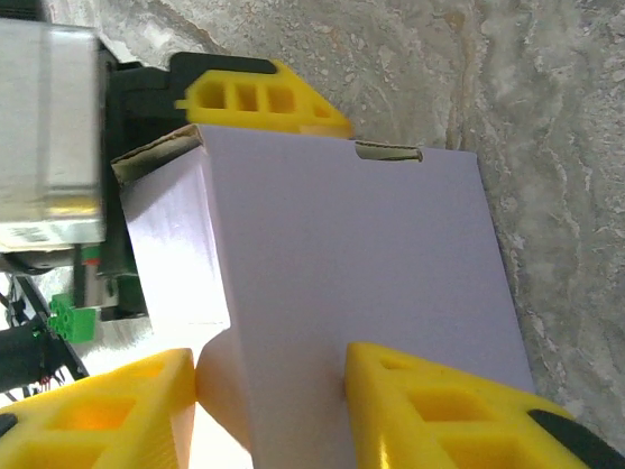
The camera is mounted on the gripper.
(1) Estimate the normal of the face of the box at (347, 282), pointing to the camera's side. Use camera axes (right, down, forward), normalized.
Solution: x=0.73, y=-0.19, z=-0.66
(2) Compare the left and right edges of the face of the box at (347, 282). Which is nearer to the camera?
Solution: left
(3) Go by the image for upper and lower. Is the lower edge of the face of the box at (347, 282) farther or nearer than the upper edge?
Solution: nearer
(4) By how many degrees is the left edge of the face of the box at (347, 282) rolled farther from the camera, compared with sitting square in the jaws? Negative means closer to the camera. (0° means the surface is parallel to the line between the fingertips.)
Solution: -42
